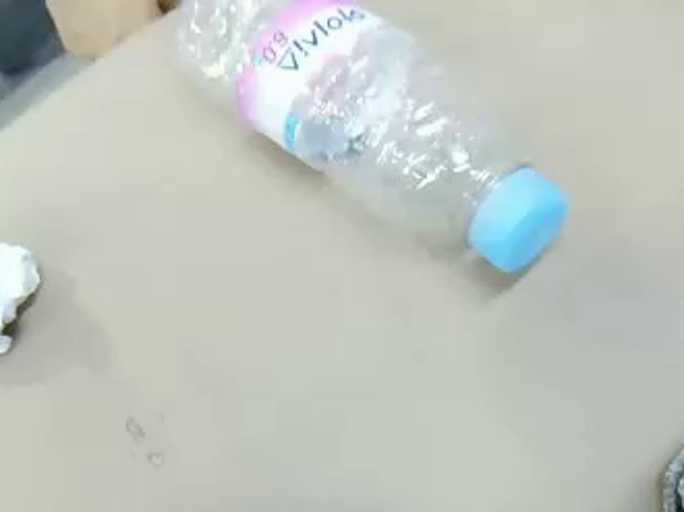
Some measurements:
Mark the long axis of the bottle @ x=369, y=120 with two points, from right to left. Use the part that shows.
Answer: x=546, y=249 and x=182, y=7
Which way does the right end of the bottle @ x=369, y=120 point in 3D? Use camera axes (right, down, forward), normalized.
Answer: [0.75, 0.59, -0.30]
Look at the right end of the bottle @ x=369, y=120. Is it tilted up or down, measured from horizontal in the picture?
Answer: down
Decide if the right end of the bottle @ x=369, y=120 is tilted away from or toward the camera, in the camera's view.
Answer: toward the camera
